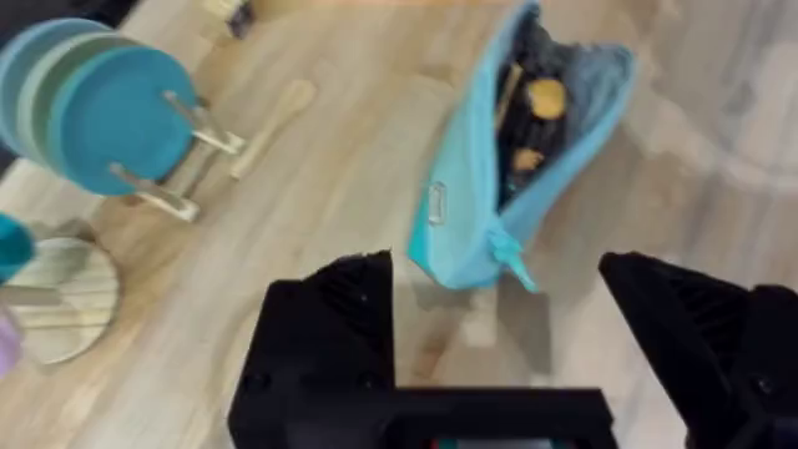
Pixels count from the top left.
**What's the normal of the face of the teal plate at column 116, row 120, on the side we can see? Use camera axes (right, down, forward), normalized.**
[0.86, 0.46, -0.23]

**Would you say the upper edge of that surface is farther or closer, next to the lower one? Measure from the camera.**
closer

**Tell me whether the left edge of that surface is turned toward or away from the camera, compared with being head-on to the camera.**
toward the camera

